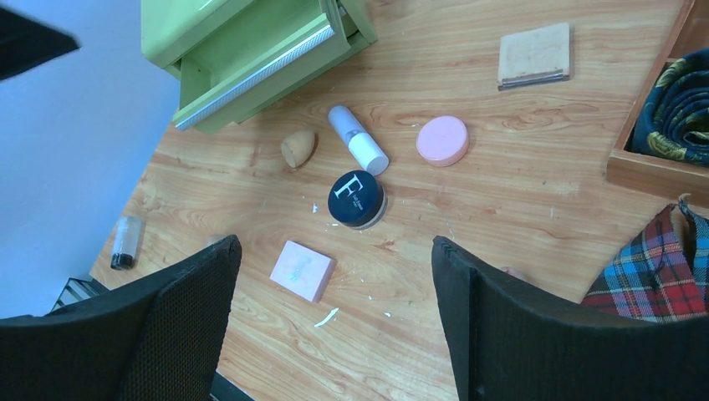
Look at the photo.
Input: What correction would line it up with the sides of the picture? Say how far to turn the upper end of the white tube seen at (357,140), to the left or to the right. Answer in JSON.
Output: {"turn": "right", "degrees": 36}
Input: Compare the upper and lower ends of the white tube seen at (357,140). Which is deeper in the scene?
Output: The upper end
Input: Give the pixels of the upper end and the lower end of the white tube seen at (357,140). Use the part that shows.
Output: (333,107) and (380,173)
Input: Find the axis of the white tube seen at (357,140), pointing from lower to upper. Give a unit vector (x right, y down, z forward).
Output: (-0.42, -0.70, 0.58)
